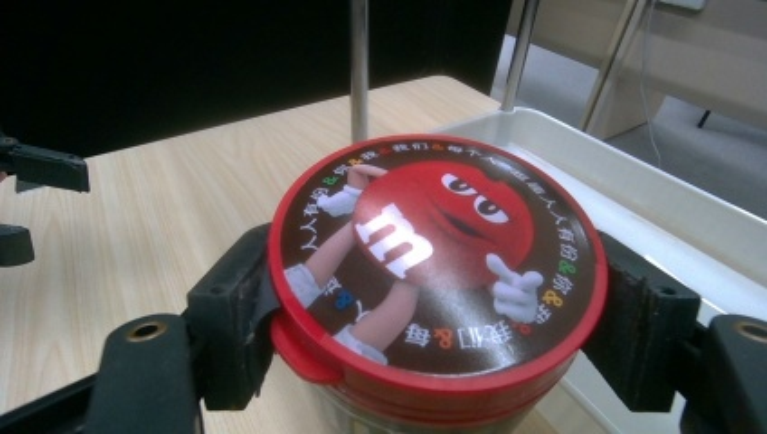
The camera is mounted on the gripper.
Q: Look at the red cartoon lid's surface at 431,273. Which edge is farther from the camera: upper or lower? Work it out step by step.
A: Normal (right, down, forward): [0.03, -0.67, -0.74]
Result: Upper.
